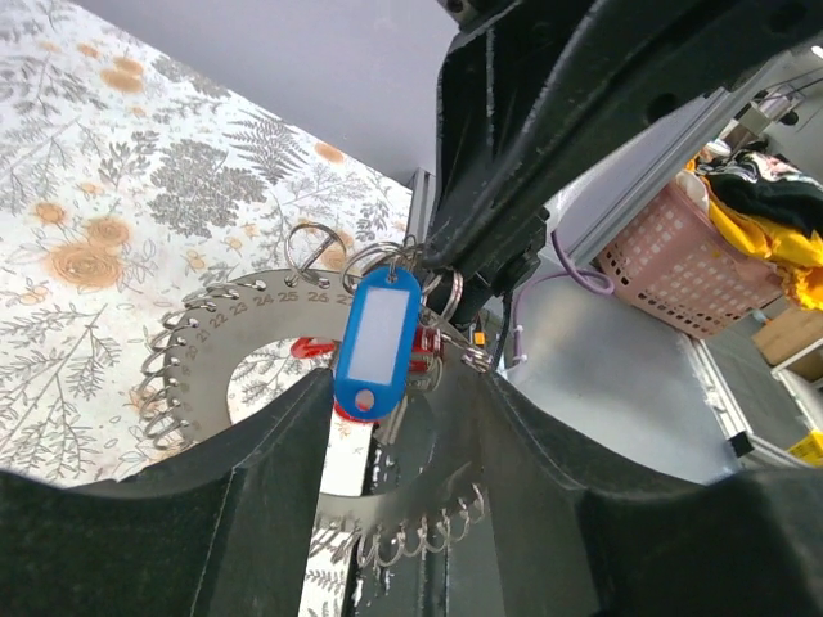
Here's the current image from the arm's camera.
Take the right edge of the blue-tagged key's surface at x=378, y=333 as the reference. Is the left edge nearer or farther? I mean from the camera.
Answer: Farther.
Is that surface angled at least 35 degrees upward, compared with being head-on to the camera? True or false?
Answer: False.
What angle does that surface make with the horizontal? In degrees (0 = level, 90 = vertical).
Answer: 47 degrees.
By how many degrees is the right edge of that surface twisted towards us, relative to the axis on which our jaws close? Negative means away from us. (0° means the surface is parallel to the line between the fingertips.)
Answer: 7
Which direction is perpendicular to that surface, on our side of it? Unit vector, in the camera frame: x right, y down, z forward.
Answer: (-0.13, -0.31, -0.94)
